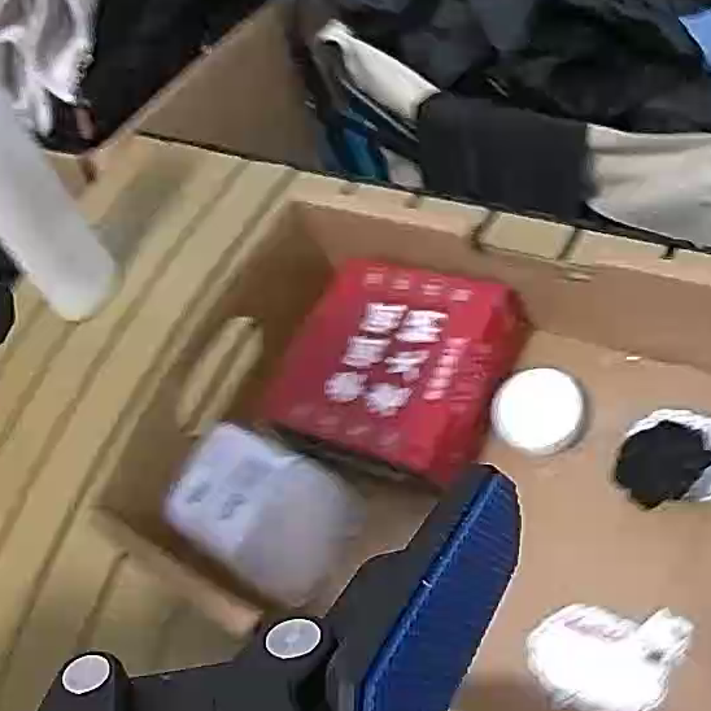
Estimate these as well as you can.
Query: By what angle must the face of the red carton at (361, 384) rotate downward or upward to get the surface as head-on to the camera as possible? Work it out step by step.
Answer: Normal (right, down, forward): x=-0.43, y=-0.55, z=-0.72
Result: Turn it 35° down
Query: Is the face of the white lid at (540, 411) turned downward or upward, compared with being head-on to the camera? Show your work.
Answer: Normal (right, down, forward): x=-0.38, y=-0.45, z=-0.81
Result: Up
